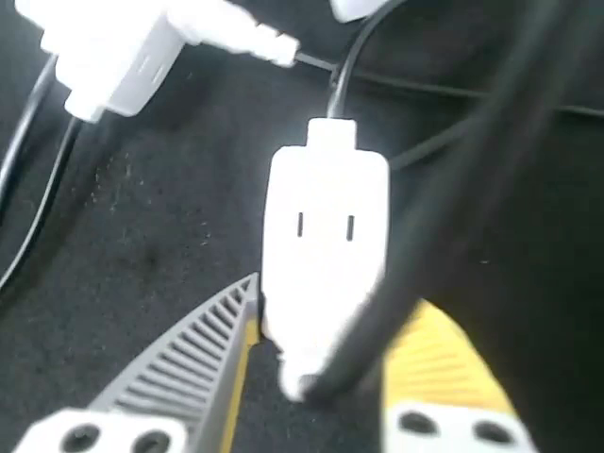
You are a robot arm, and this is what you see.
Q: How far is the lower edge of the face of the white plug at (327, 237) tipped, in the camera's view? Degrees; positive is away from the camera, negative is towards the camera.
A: -4
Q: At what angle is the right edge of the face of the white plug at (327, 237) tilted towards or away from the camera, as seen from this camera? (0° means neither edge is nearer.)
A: 3 degrees towards the camera
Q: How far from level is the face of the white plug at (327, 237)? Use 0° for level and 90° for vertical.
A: 9 degrees
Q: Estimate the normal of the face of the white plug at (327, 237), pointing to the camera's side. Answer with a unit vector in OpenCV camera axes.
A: [-0.11, -0.10, -0.99]
